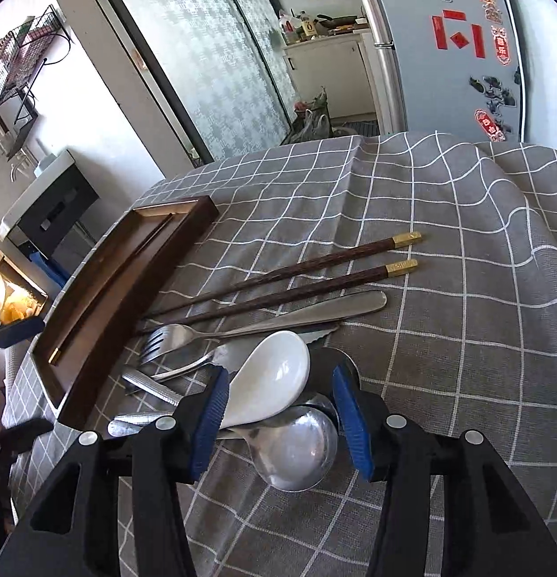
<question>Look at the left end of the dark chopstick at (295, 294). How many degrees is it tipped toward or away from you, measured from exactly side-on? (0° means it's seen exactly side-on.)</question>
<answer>Away from me by 13°</answer>
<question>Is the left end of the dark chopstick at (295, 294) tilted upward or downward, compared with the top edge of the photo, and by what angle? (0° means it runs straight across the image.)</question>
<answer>Downward by 14°</answer>
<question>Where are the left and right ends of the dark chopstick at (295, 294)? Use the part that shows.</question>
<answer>(172, 325) and (418, 263)</answer>
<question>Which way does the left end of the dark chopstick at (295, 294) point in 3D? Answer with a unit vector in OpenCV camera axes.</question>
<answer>(-0.94, 0.24, 0.24)</answer>
